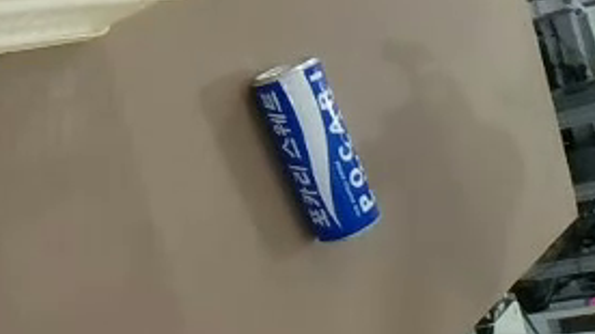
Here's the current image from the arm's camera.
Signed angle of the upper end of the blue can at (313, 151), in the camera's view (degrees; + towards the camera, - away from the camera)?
11

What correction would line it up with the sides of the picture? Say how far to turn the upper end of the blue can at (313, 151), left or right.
Turn it 26 degrees right

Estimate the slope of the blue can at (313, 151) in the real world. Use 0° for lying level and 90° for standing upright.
4 degrees

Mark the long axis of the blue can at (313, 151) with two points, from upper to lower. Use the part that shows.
(272, 67) and (355, 233)

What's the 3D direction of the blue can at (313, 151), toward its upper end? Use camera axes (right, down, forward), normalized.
(-0.44, -0.87, -0.20)

